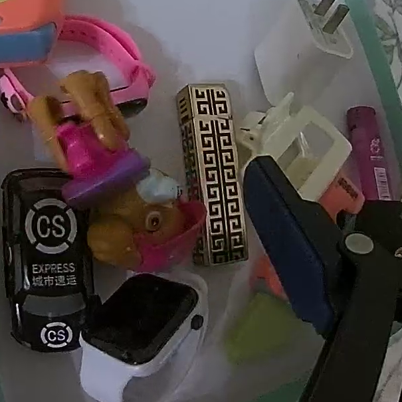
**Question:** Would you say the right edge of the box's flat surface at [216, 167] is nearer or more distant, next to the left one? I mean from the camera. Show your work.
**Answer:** Normal (right, down, forward): [0.41, -0.07, -0.91]
Result: More distant.

